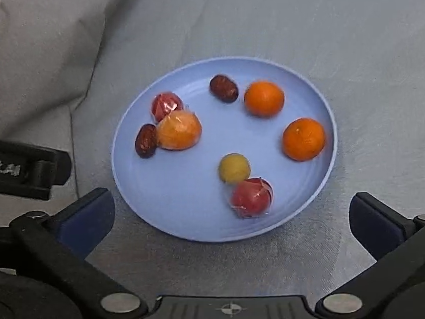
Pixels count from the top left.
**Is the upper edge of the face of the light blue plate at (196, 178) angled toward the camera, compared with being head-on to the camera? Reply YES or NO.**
NO

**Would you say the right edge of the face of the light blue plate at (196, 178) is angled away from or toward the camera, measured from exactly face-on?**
toward the camera

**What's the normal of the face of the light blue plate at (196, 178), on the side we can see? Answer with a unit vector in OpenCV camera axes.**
x=-0.18, y=-0.53, z=-0.83

